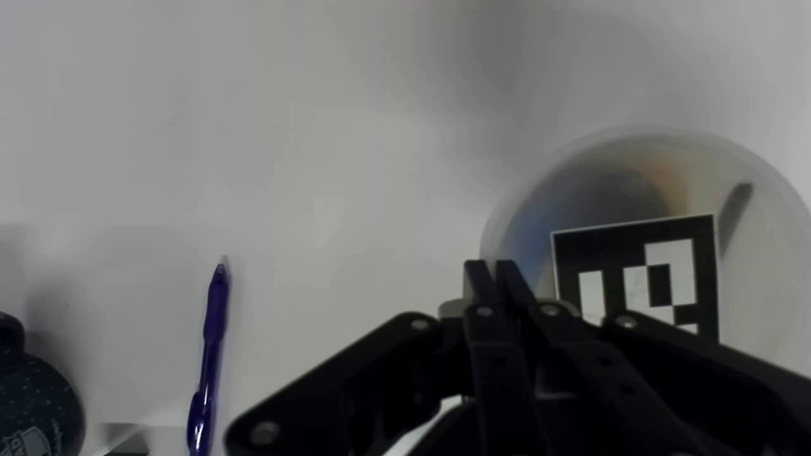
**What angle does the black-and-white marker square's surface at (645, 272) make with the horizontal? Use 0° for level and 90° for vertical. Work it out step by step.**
Normal (right, down, forward): [0.07, 0.12, -0.99]
Up: [-0.15, 0.13, -0.98]
Result: 13°.

